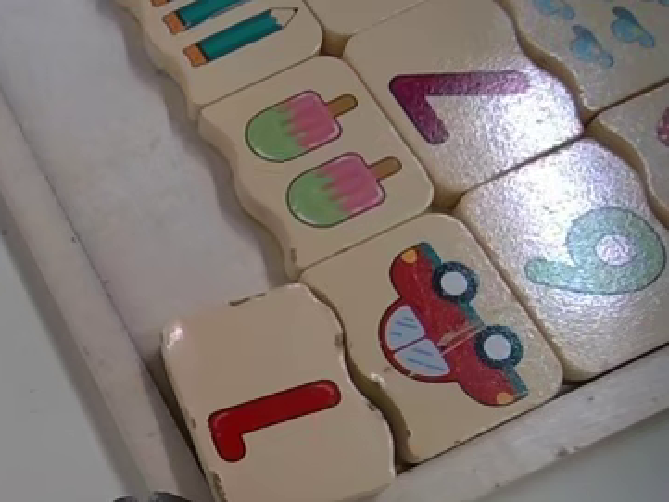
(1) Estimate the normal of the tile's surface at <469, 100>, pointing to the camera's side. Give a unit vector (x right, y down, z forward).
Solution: [0.20, -0.48, -0.85]
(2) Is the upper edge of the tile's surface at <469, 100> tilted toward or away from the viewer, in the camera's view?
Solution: Away
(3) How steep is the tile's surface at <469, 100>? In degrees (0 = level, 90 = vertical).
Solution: 2°
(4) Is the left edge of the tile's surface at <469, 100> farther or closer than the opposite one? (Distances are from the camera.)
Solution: Closer
